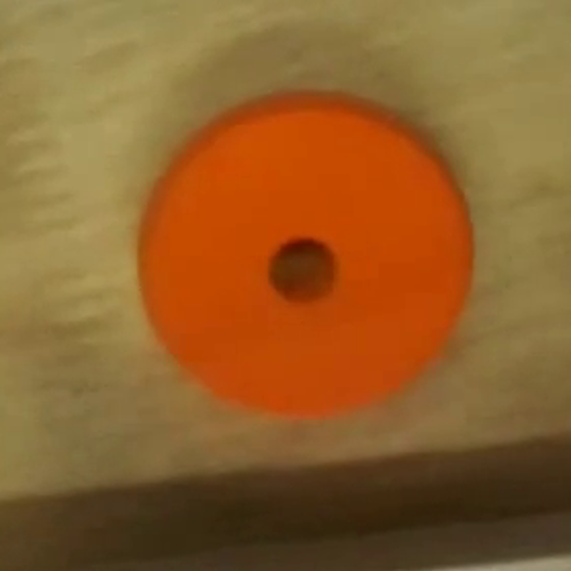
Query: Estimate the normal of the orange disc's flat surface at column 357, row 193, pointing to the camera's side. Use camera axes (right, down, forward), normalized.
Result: x=0.07, y=0.28, z=-0.96
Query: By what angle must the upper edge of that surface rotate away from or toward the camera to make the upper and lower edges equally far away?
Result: Turn it 13° away from the camera
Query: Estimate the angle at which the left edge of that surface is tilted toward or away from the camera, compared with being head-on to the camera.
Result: 7° toward the camera
